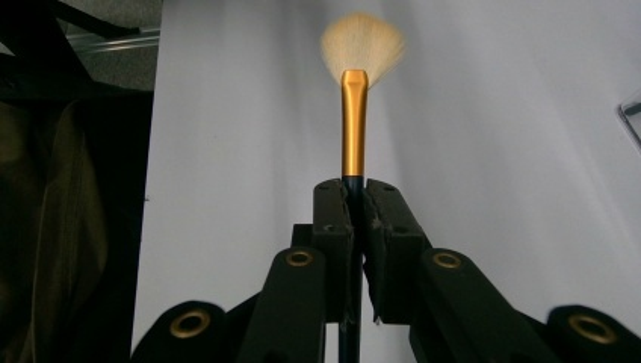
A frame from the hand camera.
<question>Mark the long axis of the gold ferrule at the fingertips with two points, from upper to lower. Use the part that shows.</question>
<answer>(x=356, y=70) and (x=355, y=177)</answer>
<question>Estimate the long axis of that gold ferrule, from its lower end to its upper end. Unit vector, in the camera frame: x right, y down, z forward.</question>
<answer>x=0.01, y=-1.00, z=-0.05</answer>
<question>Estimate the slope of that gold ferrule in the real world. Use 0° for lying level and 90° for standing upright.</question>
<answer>27 deg</answer>
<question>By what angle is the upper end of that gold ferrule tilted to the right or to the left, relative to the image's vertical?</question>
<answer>1 deg to the right</answer>
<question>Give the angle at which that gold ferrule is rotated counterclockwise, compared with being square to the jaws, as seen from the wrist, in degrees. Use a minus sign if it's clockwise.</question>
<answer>0</answer>
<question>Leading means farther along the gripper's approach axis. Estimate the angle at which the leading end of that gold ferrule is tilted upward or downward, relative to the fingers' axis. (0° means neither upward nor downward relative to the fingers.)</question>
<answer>75 deg upward</answer>
